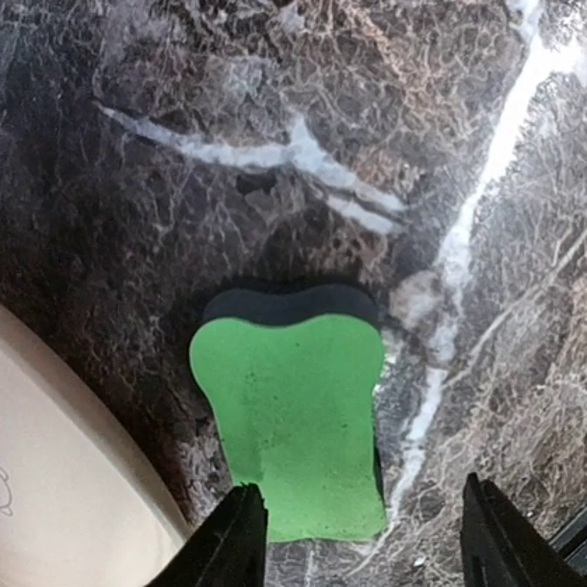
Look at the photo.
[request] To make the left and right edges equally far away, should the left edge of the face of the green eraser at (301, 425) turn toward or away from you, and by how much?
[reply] Turn it toward me by 5 deg.
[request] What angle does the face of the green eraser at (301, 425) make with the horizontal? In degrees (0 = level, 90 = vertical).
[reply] 0 deg.
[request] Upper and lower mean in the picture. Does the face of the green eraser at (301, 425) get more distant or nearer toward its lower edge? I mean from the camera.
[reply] More distant.
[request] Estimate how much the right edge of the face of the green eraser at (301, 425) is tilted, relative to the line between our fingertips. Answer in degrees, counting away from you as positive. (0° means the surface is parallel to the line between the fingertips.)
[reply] 2
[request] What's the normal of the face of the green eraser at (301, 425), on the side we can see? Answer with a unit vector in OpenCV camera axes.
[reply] (-0.09, 0.41, -0.91)
